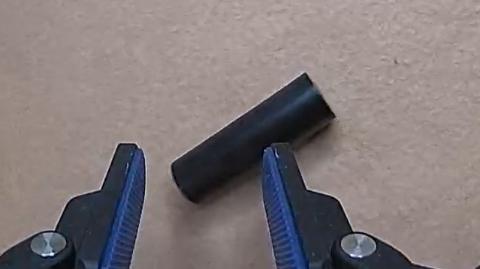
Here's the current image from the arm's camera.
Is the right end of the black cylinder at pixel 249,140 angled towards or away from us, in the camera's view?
Towards

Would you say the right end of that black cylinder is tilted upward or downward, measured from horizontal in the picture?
Up

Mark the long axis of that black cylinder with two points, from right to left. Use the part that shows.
321,91 and 177,186

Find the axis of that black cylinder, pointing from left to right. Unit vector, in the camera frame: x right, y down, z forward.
x=0.81, y=-0.54, z=-0.23

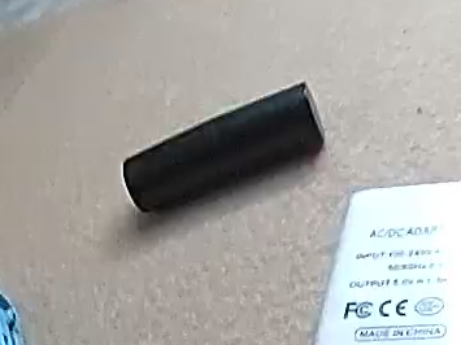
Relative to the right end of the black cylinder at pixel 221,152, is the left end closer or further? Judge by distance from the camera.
Further

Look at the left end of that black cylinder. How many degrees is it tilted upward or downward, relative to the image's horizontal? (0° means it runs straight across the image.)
Down by 21 degrees

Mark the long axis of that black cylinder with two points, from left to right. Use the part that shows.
127,190 and 317,118

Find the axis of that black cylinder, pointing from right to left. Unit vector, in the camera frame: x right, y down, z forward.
x=-0.93, y=0.32, z=0.21

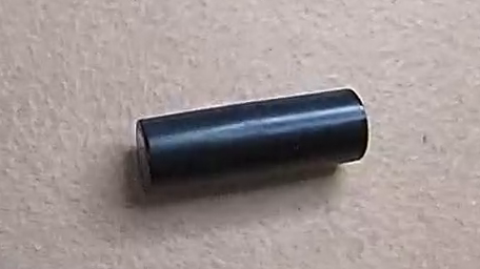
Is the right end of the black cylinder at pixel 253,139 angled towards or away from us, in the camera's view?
Away

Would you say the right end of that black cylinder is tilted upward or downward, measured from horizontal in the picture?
Up

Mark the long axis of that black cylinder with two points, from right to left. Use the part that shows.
368,118 and 137,159

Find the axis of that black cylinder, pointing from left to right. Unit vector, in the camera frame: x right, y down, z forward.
x=0.94, y=-0.16, z=0.30

